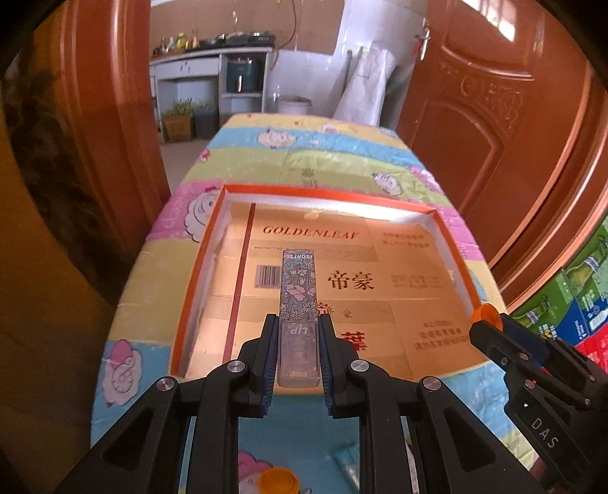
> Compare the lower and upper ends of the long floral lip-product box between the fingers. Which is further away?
the upper end
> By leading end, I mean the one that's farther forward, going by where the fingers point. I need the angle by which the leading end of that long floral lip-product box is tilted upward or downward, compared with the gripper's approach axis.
31 degrees upward
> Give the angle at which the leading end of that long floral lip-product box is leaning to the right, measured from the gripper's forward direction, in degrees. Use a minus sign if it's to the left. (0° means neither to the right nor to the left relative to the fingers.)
0
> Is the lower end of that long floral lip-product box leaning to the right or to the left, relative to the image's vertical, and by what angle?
0 degrees
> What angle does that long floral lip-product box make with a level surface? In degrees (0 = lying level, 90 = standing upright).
4 degrees
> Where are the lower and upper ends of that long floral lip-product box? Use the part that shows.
[299, 387] and [299, 249]
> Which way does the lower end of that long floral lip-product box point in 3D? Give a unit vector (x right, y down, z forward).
x=0.02, y=0.68, z=-0.73
